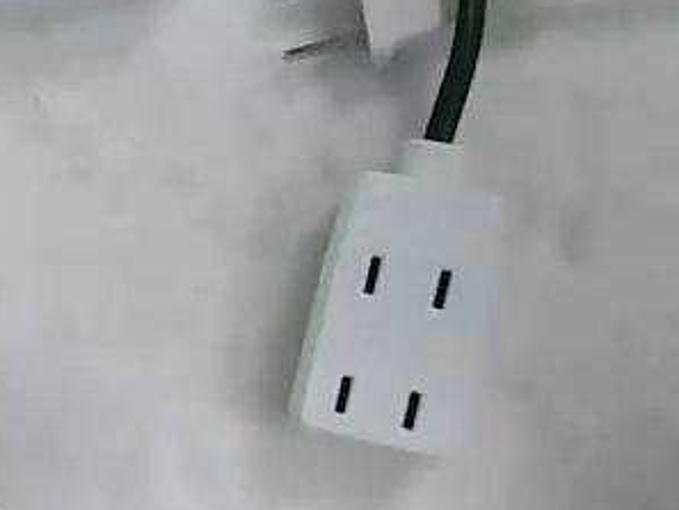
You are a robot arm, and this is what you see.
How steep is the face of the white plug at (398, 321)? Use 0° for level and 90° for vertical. 2°.
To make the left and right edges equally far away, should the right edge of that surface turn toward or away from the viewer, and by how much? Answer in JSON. {"turn": "toward", "degrees": 8}
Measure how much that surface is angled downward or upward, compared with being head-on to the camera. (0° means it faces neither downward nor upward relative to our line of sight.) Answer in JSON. {"direction": "up", "degrees": 1}
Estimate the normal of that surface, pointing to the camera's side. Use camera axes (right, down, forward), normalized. (0.09, -0.09, -0.99)
